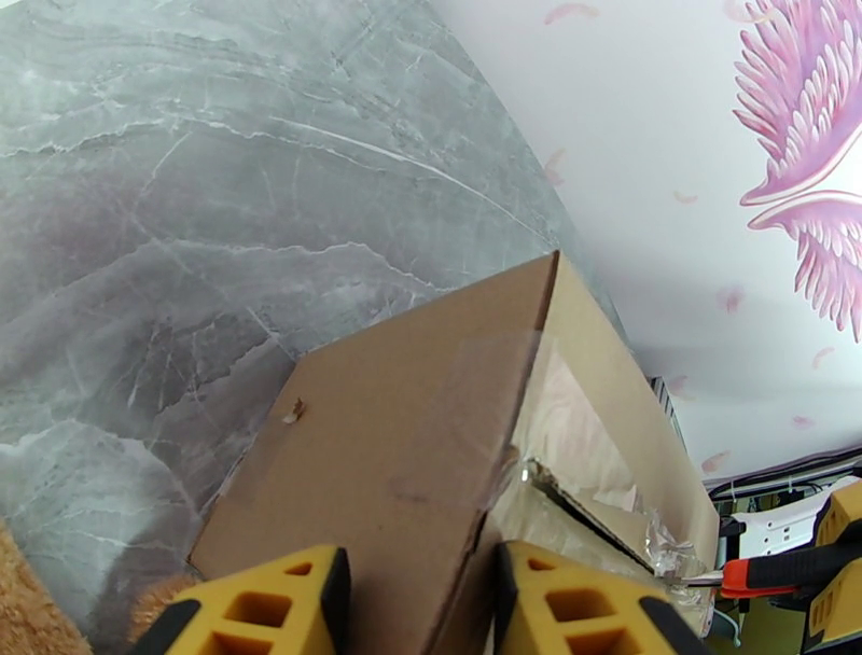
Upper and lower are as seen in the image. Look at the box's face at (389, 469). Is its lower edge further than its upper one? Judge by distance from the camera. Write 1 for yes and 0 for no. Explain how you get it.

Normal (right, down, forward): (-0.66, -0.62, -0.42)
Result: 0

